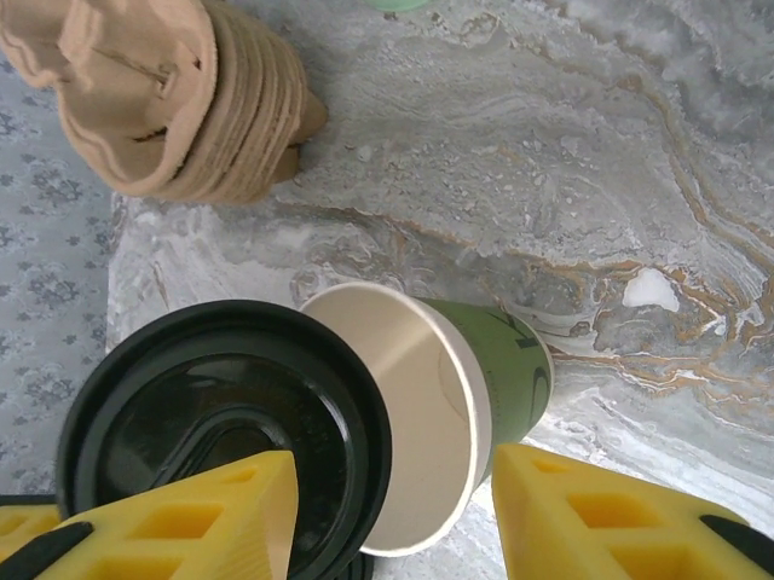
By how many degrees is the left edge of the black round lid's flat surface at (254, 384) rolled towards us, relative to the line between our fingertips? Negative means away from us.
3

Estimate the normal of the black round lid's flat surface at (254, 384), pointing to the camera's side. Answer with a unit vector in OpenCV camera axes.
x=0.04, y=-0.08, z=-1.00

